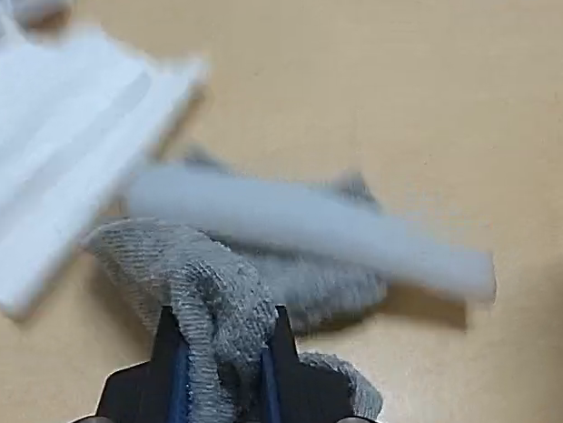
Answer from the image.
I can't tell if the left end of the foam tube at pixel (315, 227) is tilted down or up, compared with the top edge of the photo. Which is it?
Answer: up
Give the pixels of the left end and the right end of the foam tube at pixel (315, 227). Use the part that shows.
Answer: (130, 176) and (500, 277)
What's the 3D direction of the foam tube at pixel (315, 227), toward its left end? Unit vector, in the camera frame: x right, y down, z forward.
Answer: (-0.96, -0.27, 0.01)
